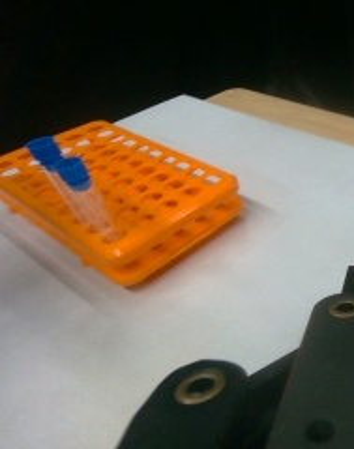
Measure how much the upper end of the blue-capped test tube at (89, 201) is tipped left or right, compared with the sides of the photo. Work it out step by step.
Ends: upper (65, 157); lower (111, 242)
Result: Left by 28 deg.
